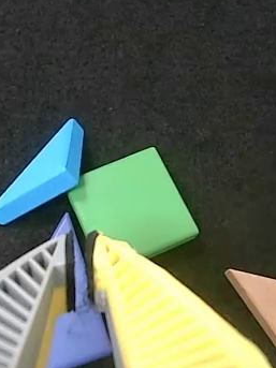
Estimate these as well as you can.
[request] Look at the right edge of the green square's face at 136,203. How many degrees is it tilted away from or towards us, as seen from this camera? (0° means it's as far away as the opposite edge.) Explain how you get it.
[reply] Normal (right, down, forward): (0.07, -0.36, -0.93)
Result: away from us by 4 deg
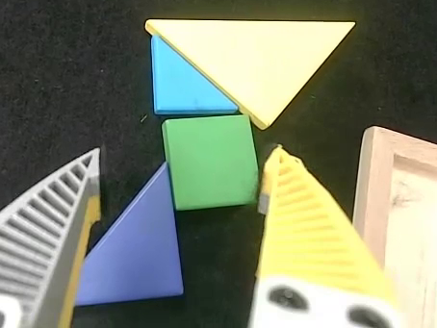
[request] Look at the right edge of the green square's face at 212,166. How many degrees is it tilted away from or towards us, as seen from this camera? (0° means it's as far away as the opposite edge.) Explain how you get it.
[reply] Normal (right, down, forward): (0.31, -0.15, -0.94)
Result: away from us by 17 deg
